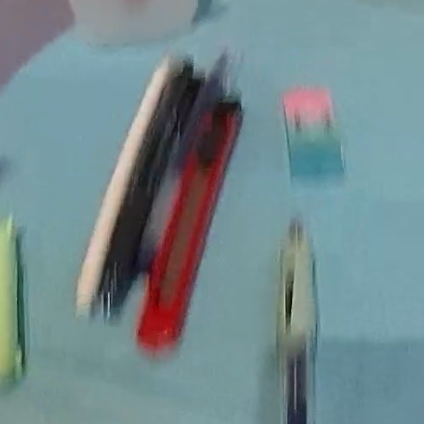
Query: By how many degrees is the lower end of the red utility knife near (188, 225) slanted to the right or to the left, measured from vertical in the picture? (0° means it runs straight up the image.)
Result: 16 deg left
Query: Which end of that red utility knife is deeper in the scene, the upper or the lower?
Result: upper
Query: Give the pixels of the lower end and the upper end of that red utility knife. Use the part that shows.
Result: (154, 353) and (229, 99)
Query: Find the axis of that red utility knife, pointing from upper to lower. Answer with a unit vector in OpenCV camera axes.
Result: [-0.20, 0.76, -0.62]
